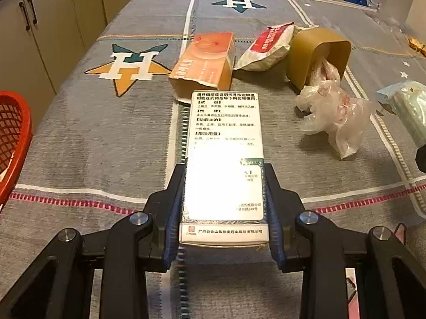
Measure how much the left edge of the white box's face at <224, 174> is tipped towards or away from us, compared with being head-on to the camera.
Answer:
Towards by 2°.
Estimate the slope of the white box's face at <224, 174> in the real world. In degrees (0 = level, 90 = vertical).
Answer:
9°.
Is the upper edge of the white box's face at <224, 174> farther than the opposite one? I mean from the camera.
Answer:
Yes.
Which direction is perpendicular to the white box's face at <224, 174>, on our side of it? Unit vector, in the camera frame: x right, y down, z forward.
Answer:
[0.00, -0.44, -0.90]
